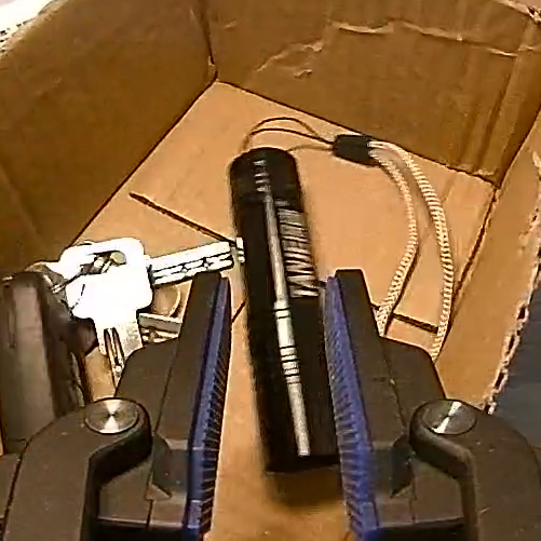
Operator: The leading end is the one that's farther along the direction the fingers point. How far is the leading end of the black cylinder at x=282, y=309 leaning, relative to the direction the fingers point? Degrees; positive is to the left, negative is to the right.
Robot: 8
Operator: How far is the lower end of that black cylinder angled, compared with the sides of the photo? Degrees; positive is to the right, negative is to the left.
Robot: 8
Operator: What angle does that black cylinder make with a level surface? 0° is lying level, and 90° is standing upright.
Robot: 0°
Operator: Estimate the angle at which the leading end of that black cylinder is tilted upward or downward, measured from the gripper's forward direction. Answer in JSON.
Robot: {"direction": "up", "degrees": 33}
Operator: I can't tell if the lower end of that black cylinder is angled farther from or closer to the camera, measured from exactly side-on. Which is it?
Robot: closer
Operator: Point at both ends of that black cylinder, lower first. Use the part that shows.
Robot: x=304, y=469 and x=260, y=148
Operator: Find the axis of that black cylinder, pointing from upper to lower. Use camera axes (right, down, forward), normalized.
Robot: (0.11, 0.87, -0.48)
